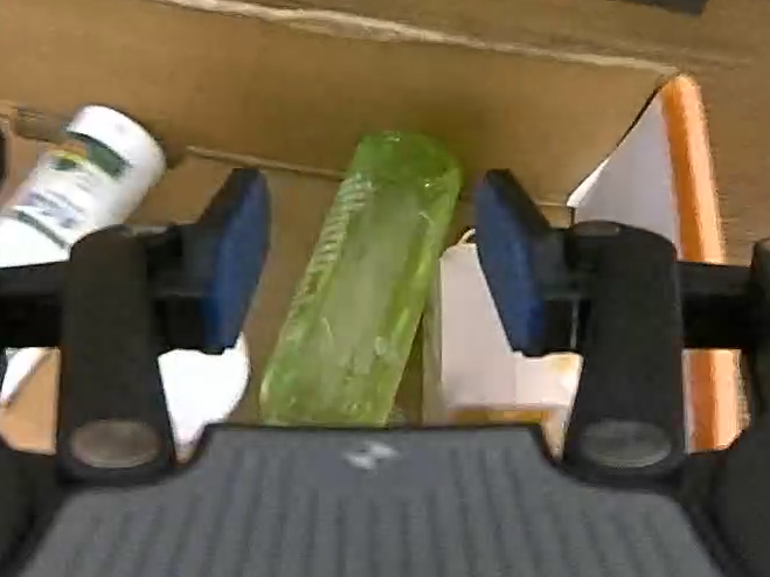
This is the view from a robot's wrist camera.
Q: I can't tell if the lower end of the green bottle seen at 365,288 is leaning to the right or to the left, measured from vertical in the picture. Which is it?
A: Left
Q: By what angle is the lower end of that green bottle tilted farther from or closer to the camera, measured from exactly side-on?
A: 21 deg closer
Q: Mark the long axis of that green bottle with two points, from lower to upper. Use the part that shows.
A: 311,441 and 418,133
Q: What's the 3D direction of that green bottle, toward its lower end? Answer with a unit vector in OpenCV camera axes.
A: x=-0.29, y=0.89, z=-0.36
